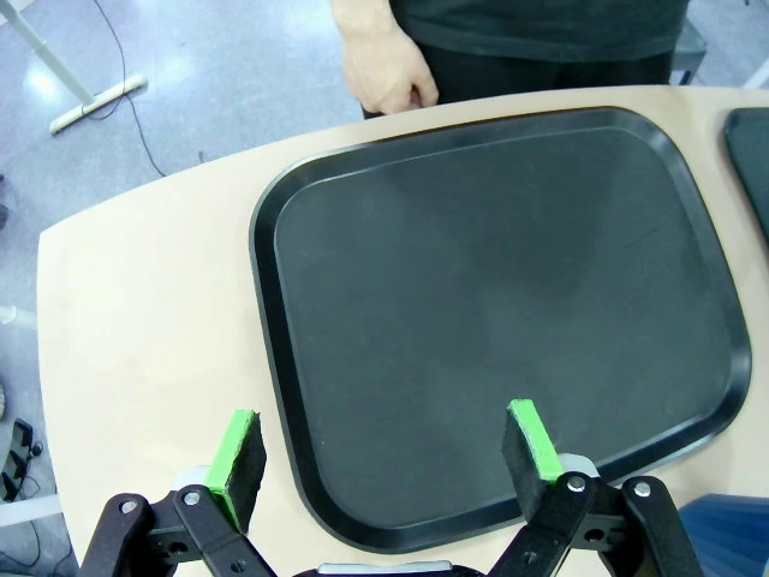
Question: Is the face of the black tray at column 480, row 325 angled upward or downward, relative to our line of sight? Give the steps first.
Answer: Normal (right, down, forward): (-0.02, -0.25, -0.97)
Result: upward

